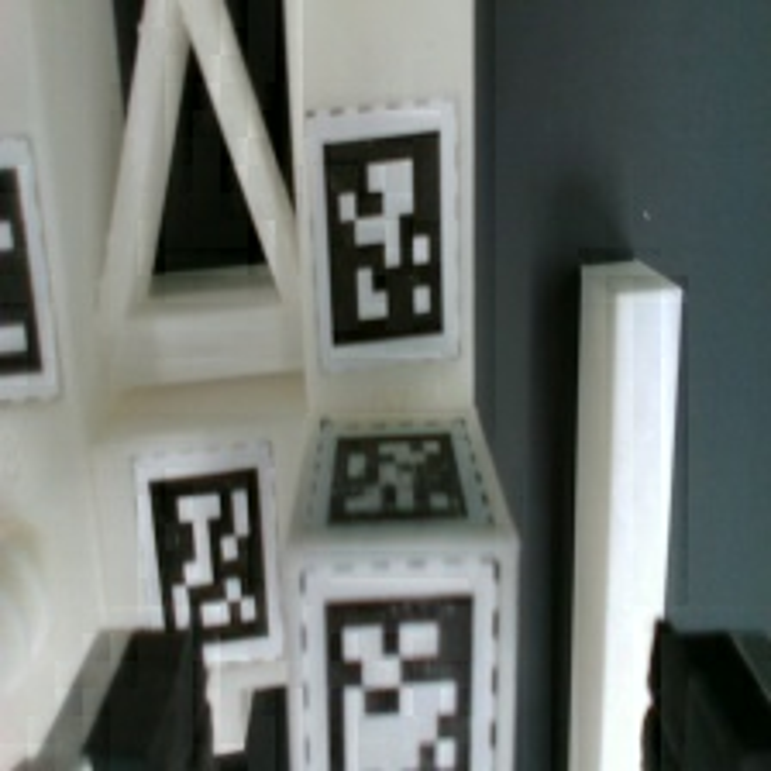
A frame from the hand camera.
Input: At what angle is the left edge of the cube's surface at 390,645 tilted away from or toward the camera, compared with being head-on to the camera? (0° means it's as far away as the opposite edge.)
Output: 0 degrees
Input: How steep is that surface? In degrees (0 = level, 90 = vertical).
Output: 3 degrees
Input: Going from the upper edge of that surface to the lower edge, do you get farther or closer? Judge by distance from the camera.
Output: farther
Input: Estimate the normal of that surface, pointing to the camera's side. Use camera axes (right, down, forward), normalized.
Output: x=0.00, y=0.26, z=-0.97
